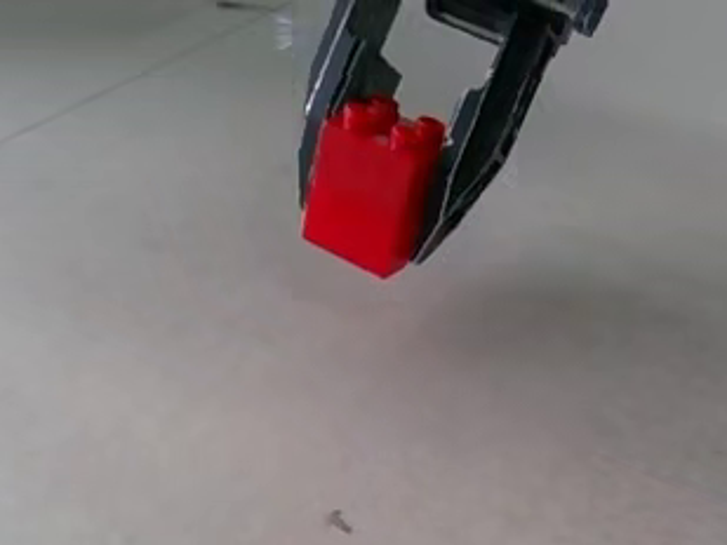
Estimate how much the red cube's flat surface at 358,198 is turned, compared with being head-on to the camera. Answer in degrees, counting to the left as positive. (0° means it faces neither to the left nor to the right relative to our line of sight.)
24

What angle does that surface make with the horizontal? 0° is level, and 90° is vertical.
76 degrees

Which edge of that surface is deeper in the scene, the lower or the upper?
the lower edge

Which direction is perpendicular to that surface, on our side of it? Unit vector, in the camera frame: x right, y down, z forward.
(-0.40, 0.21, -0.89)

